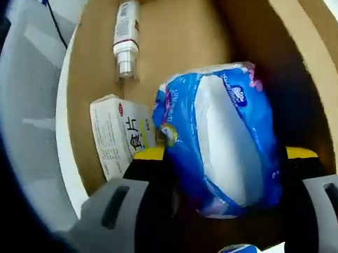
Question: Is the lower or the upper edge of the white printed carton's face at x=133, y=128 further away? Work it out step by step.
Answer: Normal (right, down, forward): x=0.92, y=-0.23, z=-0.33
Result: the upper edge

